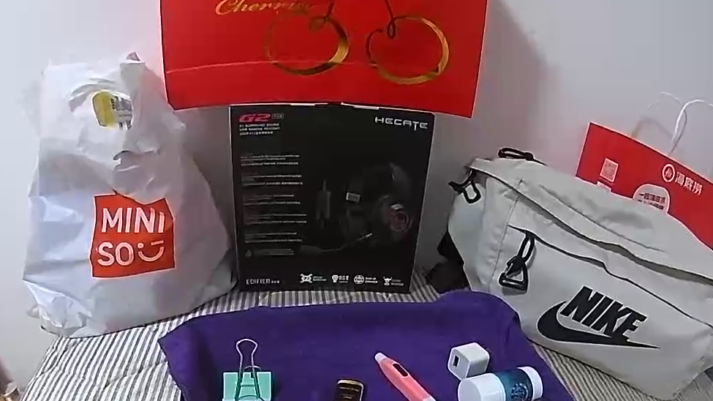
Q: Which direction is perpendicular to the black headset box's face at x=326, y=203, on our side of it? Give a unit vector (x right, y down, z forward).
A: [0.13, 0.29, -0.95]
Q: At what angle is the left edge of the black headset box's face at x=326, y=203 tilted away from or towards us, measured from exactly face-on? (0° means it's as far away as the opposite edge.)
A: Towards by 4°
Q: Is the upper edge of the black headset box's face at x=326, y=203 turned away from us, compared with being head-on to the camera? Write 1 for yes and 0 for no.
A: 0
